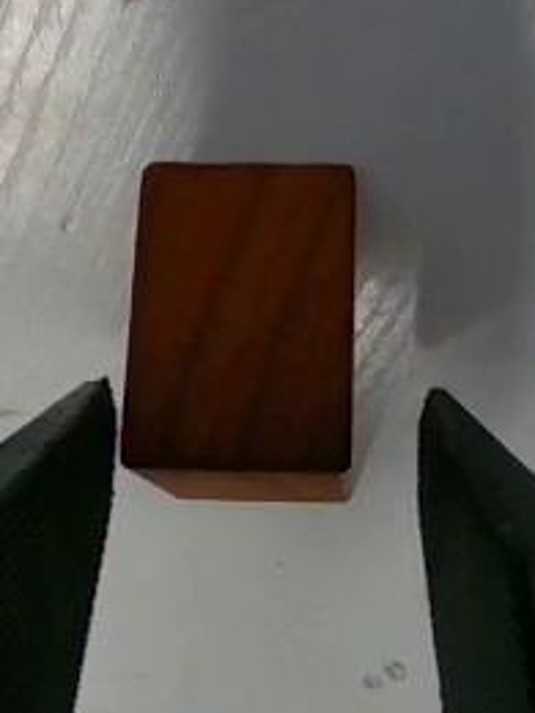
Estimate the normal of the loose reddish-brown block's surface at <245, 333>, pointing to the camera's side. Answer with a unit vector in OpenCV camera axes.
x=-0.08, y=-0.11, z=-0.99
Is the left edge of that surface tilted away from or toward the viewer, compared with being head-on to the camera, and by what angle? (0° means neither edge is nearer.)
6 degrees away
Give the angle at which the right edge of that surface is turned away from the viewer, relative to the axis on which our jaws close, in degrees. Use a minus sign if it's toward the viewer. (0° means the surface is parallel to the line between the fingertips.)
-2
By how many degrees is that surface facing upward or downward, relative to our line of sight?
8 degrees up
